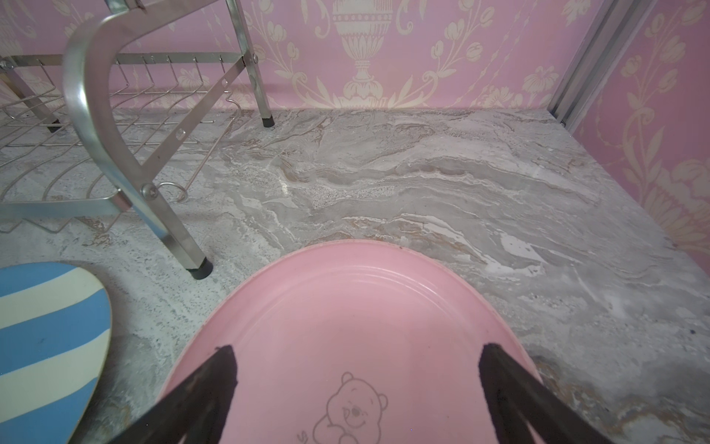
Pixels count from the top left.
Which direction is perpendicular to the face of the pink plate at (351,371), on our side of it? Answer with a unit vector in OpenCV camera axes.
[-0.03, -0.68, -0.73]
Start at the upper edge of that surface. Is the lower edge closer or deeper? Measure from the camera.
Closer.
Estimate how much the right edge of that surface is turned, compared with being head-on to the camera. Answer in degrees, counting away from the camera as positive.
-2
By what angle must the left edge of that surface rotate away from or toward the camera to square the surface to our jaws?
Turn it toward the camera by 1°.
